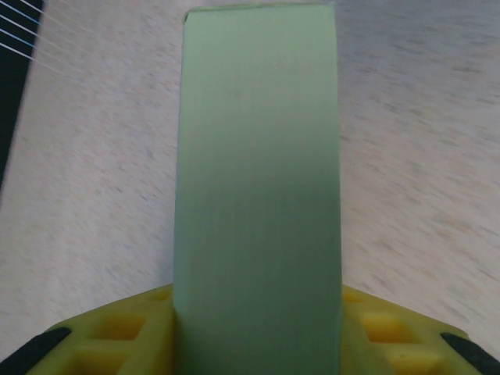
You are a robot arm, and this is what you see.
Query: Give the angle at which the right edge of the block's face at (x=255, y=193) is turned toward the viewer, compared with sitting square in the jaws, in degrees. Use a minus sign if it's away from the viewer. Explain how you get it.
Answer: Normal (right, down, forward): (-0.14, -0.12, -0.98)
Line between the fingertips: (1.00, 0.00, -0.02)
Result: 7
